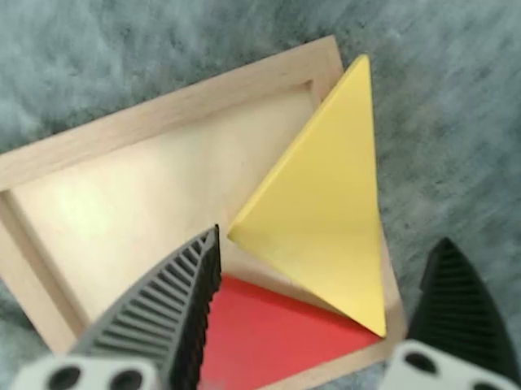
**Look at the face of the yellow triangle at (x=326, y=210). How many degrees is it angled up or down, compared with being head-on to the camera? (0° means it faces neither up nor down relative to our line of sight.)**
26 degrees down

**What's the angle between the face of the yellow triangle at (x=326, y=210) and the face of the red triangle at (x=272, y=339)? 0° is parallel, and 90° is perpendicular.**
2 degrees

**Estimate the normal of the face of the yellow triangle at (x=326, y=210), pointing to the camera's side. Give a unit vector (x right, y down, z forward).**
(0.05, 0.40, -0.92)

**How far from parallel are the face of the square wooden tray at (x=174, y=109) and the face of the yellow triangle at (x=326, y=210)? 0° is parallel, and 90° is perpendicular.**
1 degree

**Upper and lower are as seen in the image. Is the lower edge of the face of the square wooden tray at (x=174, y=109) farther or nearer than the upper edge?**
Farther

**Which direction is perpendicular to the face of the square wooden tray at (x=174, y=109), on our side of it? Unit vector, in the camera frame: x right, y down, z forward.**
(0.07, 0.40, -0.91)

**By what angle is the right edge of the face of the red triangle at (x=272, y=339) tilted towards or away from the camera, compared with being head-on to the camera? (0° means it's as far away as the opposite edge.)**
7 degrees away from the camera

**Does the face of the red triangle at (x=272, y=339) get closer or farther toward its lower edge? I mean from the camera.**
Farther

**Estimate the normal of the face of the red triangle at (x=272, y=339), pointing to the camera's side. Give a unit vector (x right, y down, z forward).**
(0.07, 0.36, -0.93)

